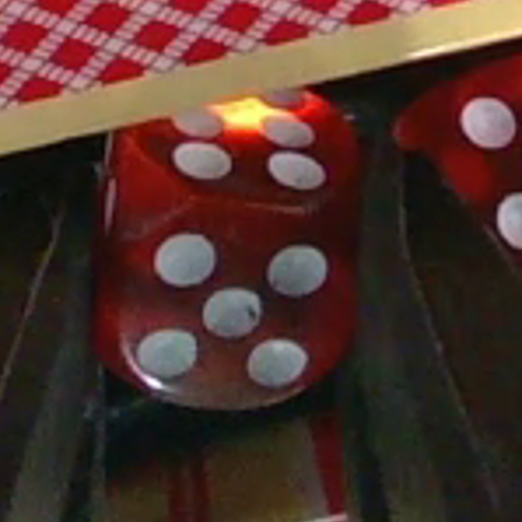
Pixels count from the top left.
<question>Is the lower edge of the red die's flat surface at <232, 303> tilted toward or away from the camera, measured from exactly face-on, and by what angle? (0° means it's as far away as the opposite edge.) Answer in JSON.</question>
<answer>{"direction": "away", "degrees": 30}</answer>
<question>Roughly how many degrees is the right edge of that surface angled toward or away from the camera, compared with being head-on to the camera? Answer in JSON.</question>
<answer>{"direction": "away", "degrees": 7}</answer>
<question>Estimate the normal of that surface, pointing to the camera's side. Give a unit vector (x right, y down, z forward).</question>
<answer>x=0.12, y=0.47, z=-0.87</answer>
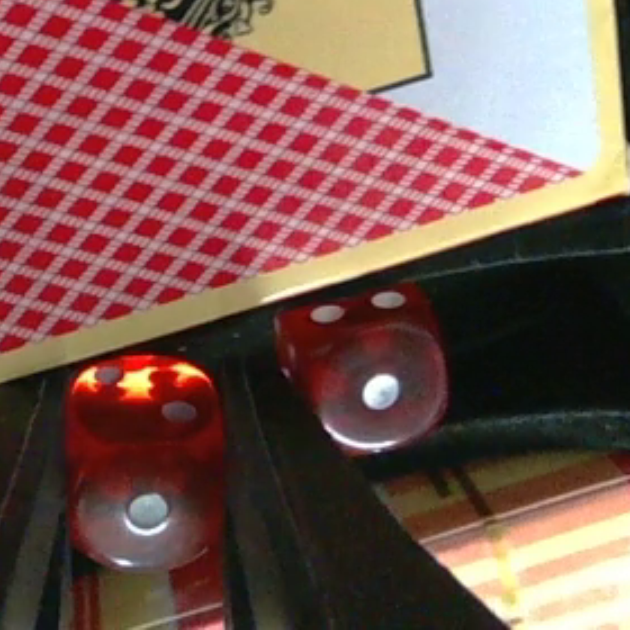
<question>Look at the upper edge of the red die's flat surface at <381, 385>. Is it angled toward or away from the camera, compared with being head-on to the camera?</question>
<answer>toward</answer>
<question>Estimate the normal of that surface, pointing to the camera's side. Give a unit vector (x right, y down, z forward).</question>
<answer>x=0.33, y=0.52, z=-0.78</answer>
